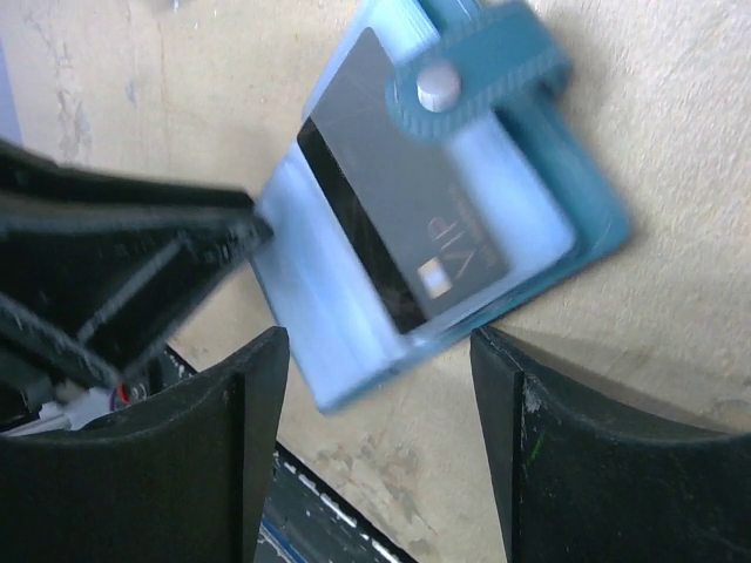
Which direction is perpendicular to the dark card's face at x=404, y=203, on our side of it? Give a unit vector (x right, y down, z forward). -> [-0.69, 0.21, -0.69]
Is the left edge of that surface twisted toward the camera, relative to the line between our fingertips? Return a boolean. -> False
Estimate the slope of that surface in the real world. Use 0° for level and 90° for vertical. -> 0 deg.
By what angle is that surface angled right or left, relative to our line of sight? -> Left by 40 deg.
